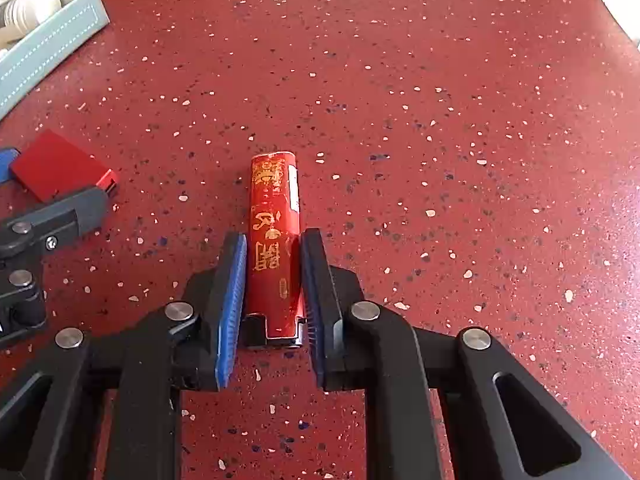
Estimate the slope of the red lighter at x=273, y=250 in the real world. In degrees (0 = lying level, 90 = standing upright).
2 degrees
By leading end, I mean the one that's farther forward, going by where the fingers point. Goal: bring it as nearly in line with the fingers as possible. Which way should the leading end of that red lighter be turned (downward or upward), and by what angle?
turn it down by 34 degrees
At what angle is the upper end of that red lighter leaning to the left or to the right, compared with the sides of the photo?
0 degrees
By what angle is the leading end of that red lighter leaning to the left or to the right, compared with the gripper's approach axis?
0 degrees
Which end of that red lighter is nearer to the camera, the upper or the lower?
lower
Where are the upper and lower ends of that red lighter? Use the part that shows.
x=274, y=151 and x=272, y=347
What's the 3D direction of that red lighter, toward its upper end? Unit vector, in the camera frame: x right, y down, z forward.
[-0.06, -0.89, 0.45]
